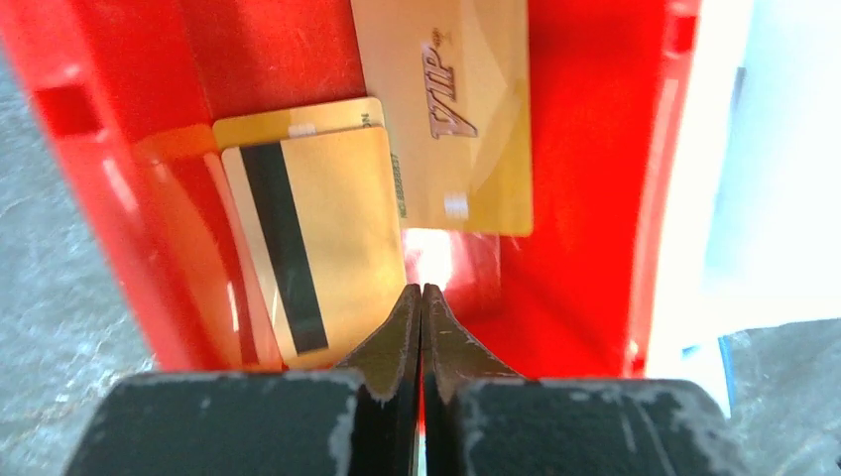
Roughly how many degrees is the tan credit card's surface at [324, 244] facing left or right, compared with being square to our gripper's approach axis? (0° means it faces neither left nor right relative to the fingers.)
Right by 15°
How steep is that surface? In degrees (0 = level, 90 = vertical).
9°
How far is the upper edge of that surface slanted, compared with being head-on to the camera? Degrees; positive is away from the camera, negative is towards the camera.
-17
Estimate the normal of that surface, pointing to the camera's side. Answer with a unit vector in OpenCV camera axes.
x=0.21, y=0.28, z=-0.94
